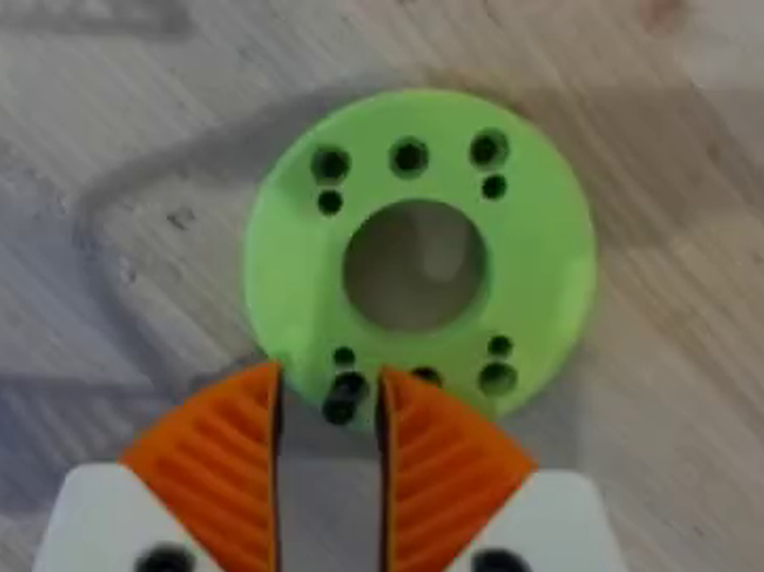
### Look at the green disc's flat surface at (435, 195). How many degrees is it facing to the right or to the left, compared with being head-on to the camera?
5° right

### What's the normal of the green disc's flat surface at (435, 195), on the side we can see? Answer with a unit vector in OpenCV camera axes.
(0.01, 0.13, -0.99)

